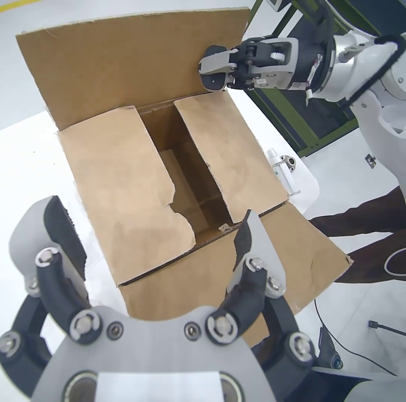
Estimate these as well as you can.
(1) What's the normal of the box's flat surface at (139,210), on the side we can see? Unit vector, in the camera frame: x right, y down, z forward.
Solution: [0.39, -0.27, -0.88]
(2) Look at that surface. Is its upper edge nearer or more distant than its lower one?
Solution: more distant
